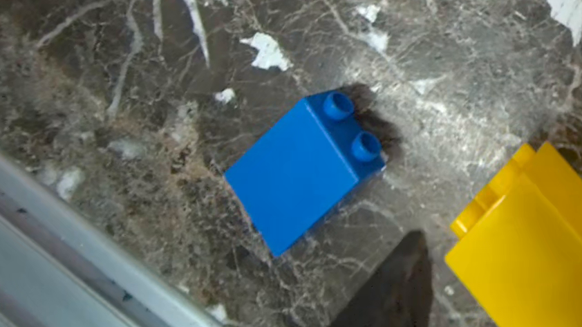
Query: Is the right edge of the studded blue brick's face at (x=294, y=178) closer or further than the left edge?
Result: Closer
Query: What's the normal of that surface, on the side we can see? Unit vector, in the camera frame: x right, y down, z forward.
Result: [-0.62, 0.23, -0.75]
